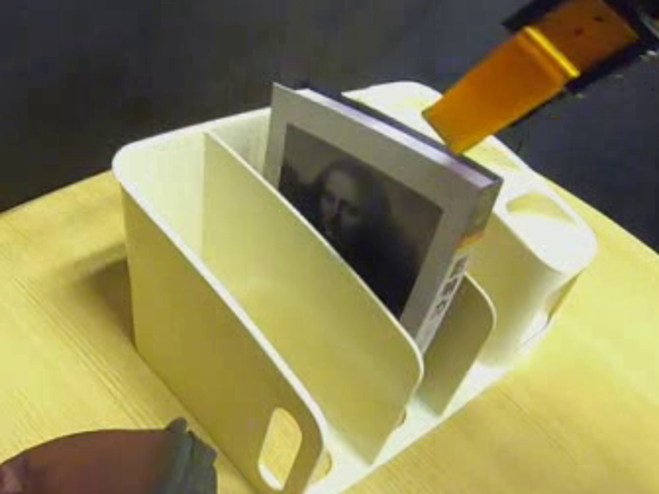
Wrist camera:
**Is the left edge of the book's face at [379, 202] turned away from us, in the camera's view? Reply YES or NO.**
YES

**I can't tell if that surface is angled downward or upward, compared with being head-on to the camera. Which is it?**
Downward

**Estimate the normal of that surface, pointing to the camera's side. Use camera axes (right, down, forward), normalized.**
x=-0.68, y=0.25, z=-0.68

